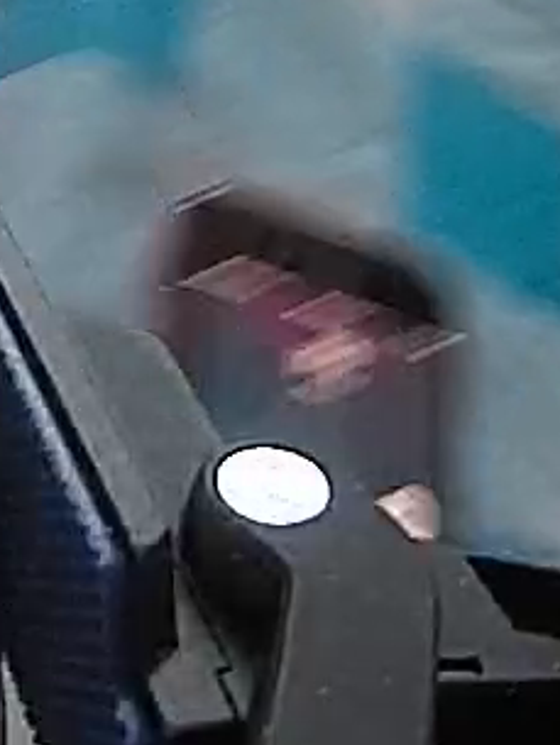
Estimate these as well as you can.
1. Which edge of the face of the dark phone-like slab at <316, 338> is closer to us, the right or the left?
The left edge.
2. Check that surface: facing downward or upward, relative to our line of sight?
Upward.
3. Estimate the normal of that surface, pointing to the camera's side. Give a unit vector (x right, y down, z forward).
(0.59, -0.38, -0.71)
